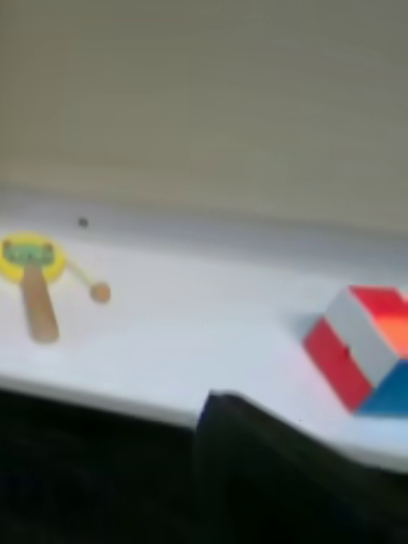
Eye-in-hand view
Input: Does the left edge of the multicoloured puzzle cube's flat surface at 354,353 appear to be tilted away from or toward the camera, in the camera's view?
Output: away
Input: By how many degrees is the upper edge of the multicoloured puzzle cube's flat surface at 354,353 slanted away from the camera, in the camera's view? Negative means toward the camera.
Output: -3
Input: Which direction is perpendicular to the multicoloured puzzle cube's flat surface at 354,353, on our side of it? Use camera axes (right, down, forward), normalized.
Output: (-0.89, 0.00, -0.45)
